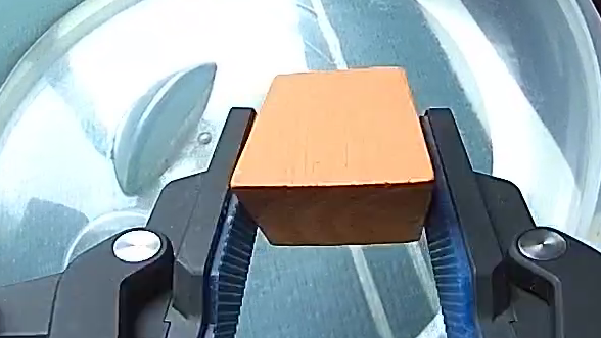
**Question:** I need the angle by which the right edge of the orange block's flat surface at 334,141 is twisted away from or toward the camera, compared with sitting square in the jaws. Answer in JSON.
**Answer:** {"direction": "toward", "degrees": 3}

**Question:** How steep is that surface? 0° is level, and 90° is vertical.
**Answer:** 28 degrees

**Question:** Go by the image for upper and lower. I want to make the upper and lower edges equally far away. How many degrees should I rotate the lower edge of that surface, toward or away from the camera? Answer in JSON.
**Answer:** {"turn": "away", "degrees": 58}

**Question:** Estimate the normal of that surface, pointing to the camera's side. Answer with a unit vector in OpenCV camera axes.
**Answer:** [-0.08, -0.82, -0.57]

